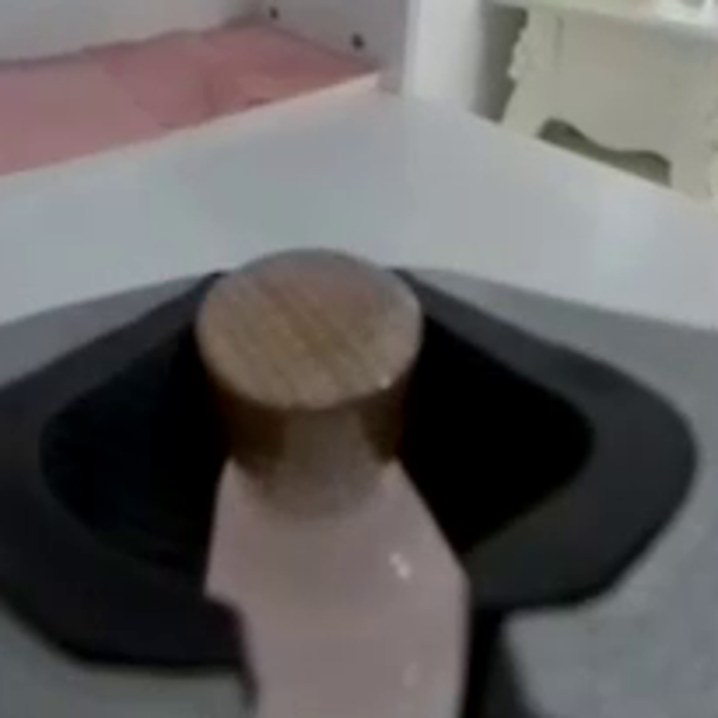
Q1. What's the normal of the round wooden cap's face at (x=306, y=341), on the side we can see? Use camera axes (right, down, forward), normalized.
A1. (0.07, -0.52, -0.85)

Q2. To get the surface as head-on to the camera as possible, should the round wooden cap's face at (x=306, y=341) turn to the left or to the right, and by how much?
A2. turn it 1 degree left

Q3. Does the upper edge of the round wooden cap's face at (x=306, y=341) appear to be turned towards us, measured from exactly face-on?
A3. no

